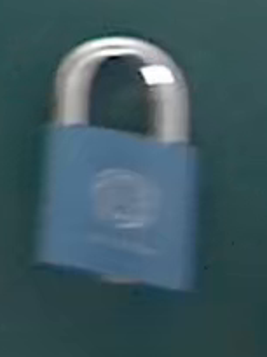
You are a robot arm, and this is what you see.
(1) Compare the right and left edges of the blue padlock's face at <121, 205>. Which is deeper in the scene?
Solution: Right
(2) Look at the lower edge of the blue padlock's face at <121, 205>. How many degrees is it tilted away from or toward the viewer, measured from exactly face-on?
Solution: 10 degrees toward
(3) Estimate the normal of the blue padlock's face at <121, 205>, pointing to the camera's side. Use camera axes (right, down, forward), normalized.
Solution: [0.26, -0.18, -0.95]
